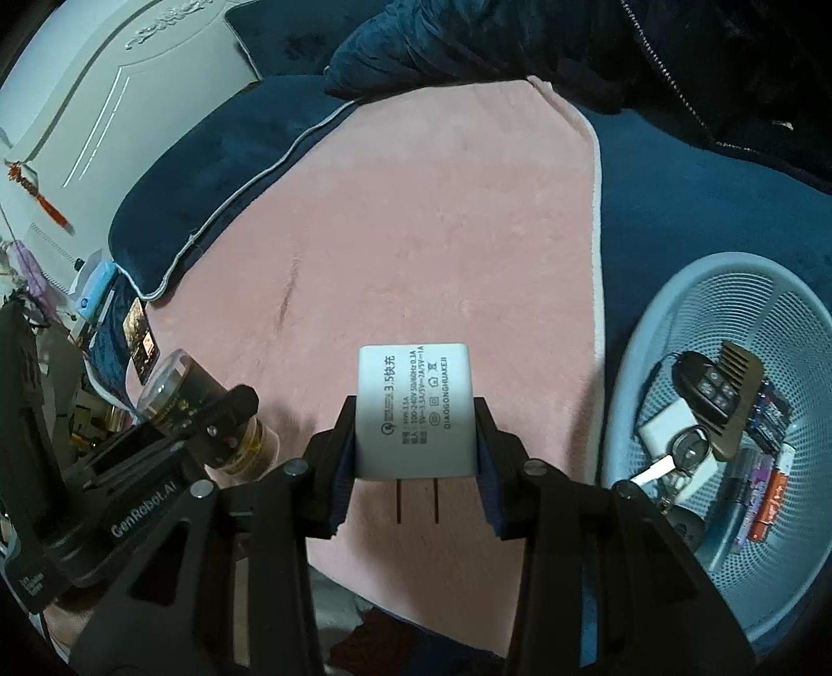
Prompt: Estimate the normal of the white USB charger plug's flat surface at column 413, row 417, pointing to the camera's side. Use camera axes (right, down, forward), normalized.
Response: x=-0.02, y=-0.42, z=-0.91

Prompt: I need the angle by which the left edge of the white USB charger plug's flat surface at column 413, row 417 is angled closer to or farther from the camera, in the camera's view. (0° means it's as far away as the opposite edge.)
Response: Farther by 2 degrees.

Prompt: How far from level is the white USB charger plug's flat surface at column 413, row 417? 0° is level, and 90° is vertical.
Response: 14 degrees.

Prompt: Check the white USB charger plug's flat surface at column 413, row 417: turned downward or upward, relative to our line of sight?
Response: Up.

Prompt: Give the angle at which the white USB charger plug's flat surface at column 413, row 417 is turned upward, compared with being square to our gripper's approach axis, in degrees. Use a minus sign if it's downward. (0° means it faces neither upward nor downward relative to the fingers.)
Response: 40

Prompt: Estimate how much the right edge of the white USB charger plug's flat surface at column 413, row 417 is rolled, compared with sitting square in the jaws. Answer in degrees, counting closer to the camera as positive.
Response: 2

